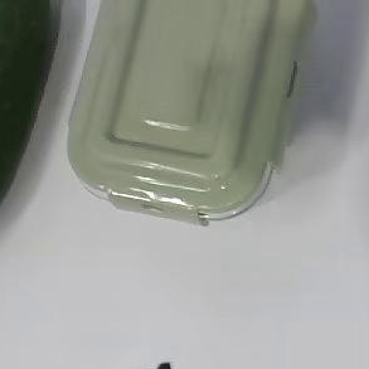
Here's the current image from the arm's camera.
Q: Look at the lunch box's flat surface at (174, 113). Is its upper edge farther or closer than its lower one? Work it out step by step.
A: Normal (right, down, forward): (-0.32, -0.27, -0.91)
Result: farther
